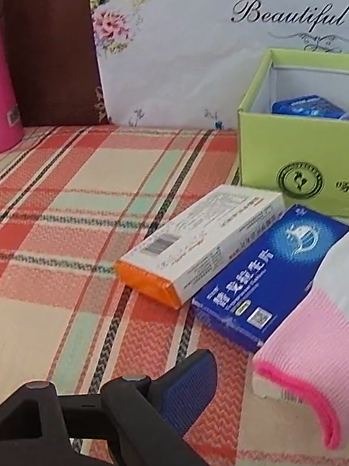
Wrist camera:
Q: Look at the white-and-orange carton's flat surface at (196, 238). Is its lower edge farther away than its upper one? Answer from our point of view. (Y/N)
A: N
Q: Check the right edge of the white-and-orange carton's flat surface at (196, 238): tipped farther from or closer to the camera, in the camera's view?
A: Closer to the camera.
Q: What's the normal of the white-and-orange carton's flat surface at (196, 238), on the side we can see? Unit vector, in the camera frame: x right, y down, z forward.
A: (-0.35, -0.83, -0.45)
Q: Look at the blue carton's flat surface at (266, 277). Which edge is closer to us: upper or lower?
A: The lower edge.
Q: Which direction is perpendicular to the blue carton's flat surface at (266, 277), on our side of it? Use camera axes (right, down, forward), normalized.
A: (-0.18, -0.74, -0.65)
